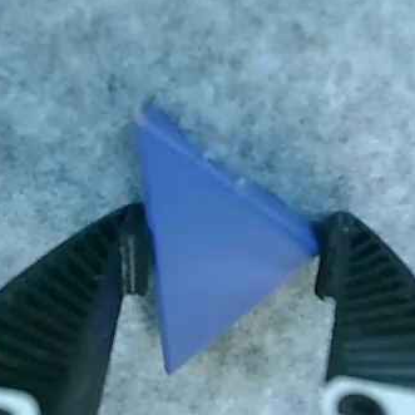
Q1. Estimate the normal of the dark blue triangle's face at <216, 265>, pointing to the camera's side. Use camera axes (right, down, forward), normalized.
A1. (0.04, 0.57, -0.82)

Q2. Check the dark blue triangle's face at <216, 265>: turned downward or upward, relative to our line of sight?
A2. Down.

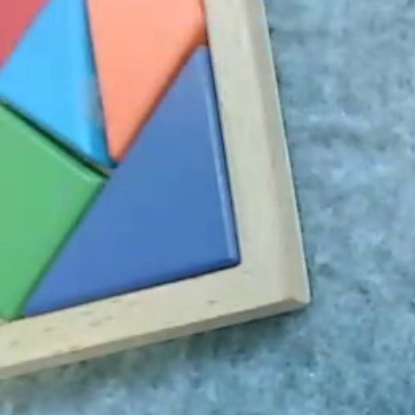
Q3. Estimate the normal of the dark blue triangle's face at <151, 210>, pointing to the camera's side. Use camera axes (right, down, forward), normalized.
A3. (-0.52, -0.27, -0.81)

